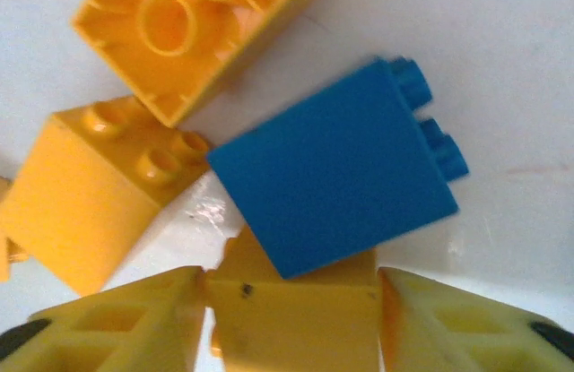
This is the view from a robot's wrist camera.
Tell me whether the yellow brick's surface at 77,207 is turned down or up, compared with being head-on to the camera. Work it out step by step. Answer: Normal (right, down, forward): (-0.18, 0.38, -0.91)
Result: Down.
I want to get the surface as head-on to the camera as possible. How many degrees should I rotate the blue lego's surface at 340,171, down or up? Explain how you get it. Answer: Normal (right, down, forward): (-0.19, 0.36, -0.91)
Result: Turn it up by 19°.
